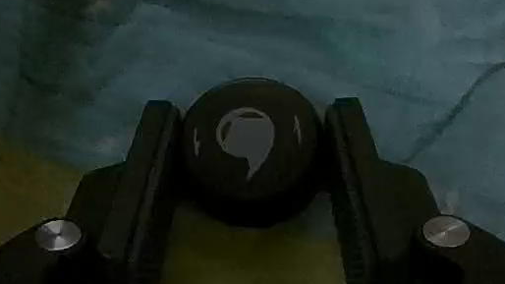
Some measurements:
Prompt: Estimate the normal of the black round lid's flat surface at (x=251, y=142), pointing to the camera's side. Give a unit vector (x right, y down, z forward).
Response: x=-0.05, y=-0.39, z=-0.92

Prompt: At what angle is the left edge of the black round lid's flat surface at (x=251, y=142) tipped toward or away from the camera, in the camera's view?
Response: Away by 3 deg.

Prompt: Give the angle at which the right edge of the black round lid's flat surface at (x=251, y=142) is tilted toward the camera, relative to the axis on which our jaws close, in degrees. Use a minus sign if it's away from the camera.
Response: 3

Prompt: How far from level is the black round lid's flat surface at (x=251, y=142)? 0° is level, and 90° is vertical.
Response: 3 deg.

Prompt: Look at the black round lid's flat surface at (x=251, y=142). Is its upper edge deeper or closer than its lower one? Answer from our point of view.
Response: Deeper.

